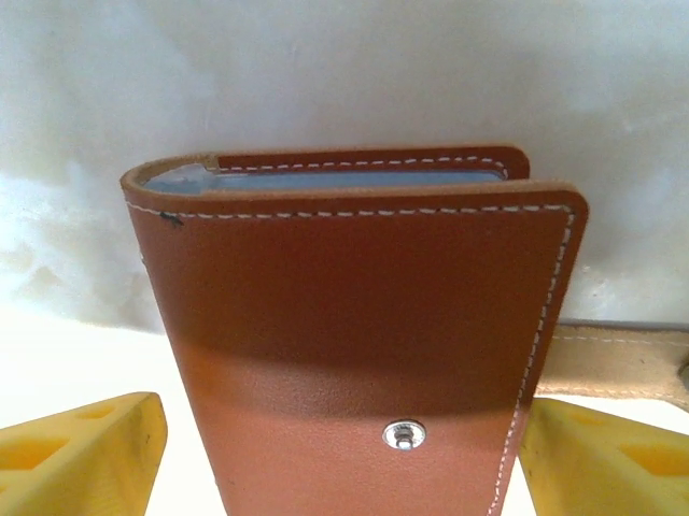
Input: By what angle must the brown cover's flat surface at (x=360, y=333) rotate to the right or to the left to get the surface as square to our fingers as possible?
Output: turn it right by 3°
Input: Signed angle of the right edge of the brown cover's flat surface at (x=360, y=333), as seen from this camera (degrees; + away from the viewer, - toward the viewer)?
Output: -1
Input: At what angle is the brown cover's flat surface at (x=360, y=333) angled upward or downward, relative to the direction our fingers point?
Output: down by 4°
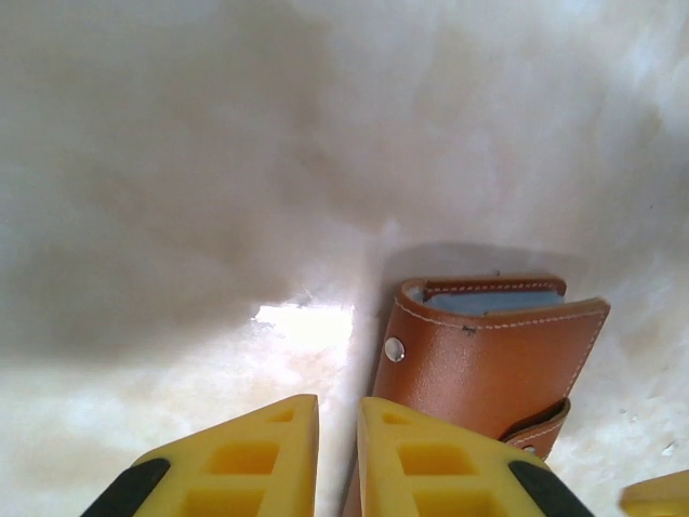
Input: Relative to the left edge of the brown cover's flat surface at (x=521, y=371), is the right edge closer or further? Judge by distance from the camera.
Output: further
